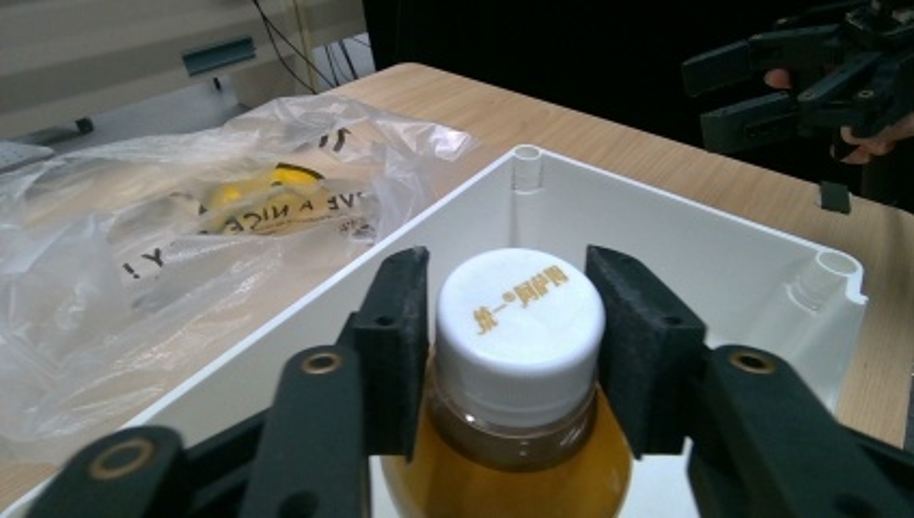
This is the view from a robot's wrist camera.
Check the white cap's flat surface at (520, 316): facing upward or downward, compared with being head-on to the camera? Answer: upward
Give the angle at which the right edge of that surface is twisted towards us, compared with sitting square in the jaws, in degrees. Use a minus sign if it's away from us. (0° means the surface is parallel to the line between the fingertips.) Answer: -1
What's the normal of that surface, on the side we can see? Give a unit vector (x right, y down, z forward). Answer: x=0.02, y=-0.75, z=-0.66
